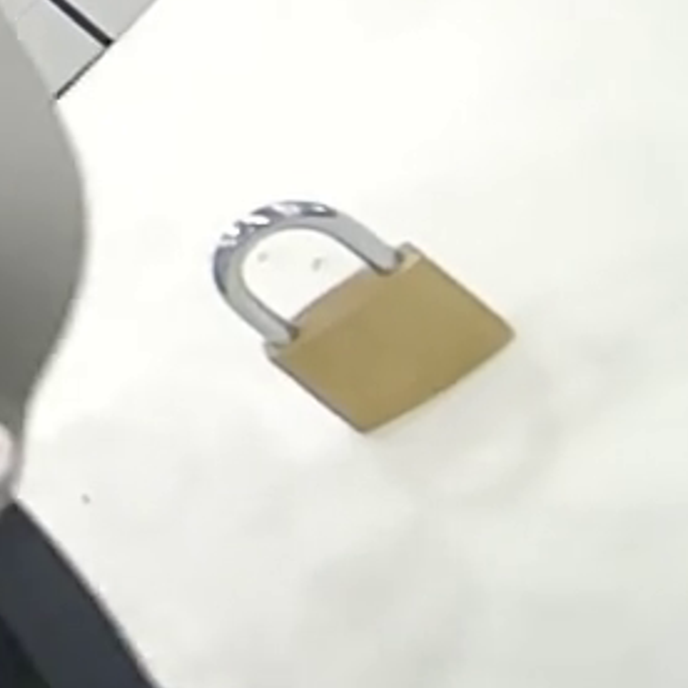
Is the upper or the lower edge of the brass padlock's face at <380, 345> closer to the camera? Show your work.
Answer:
Normal (right, down, forward): (0.16, 0.48, -0.87)
Result: upper
